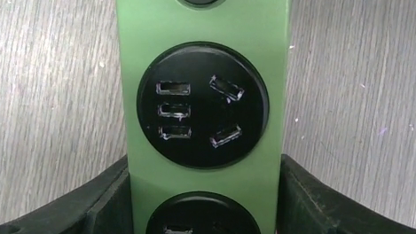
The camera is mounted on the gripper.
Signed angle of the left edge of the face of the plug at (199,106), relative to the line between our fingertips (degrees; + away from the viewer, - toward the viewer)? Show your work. Normal (right, down, forward): x=-0.06, y=0.32, z=-0.95
Line between the fingertips: x=1.00, y=0.00, z=-0.01
Result: 3
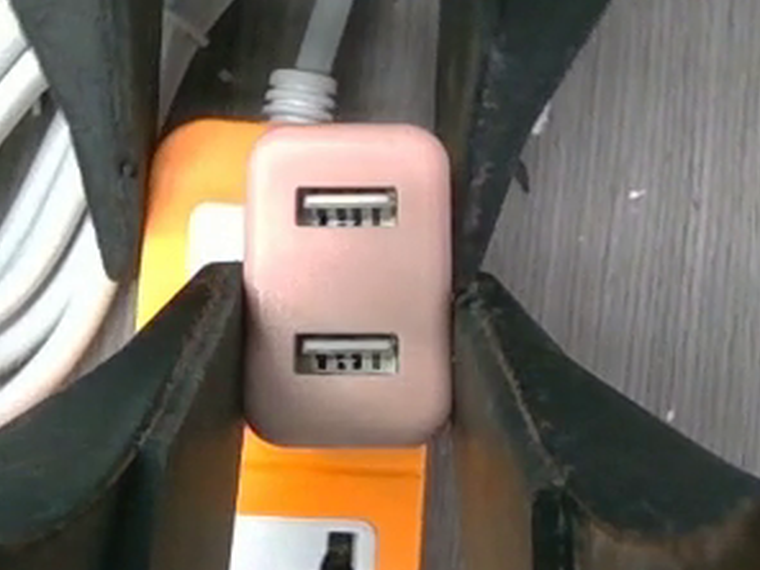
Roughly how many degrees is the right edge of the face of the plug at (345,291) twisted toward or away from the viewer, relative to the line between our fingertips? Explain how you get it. Normal (right, down, forward): x=0.00, y=0.01, z=-1.00
Line between the fingertips: x=1.00, y=0.00, z=0.02
Result: toward by 1 degree
